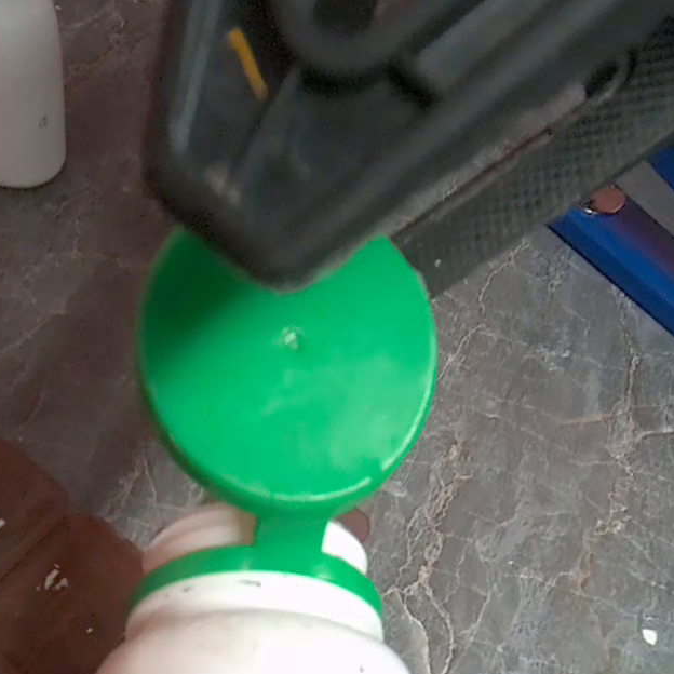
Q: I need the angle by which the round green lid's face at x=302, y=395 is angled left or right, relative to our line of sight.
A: 13° right.
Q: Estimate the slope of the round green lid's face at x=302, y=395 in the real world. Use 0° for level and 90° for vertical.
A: 21°.
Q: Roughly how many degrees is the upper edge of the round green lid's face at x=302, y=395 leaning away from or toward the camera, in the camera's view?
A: 19° away from the camera.
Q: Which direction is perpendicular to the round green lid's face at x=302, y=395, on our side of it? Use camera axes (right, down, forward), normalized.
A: [0.25, -0.37, -0.89]
